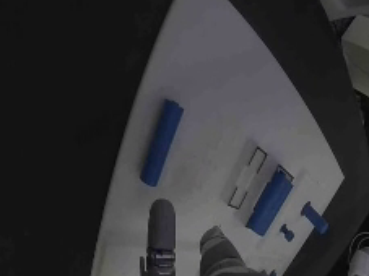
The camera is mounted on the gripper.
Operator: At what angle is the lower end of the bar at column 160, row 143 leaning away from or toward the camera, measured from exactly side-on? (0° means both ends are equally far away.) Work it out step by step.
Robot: Ends: lower column 147, row 185; upper column 174, row 101
Axis, upper to lower (right, down, forward): (-0.41, 0.91, 0.07)
Result: 8° away from the camera.
